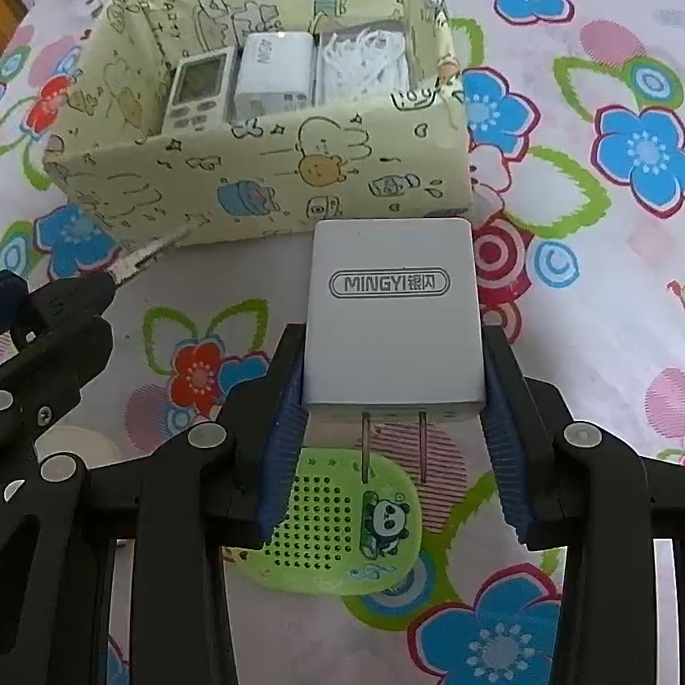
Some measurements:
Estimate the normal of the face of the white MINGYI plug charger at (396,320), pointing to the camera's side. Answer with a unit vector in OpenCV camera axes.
(-0.11, -0.27, -0.96)
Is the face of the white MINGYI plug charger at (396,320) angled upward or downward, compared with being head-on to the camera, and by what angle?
upward by 18 deg
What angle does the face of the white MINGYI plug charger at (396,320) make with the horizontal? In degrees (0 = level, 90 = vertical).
3 deg
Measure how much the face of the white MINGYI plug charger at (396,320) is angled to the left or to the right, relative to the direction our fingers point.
to the left by 2 deg
